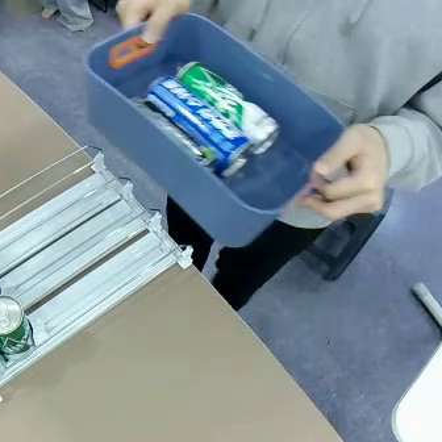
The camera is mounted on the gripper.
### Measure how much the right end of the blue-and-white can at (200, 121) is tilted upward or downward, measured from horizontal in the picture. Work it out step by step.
Ends: right (247, 161); left (152, 83)
Result: Down by 40°

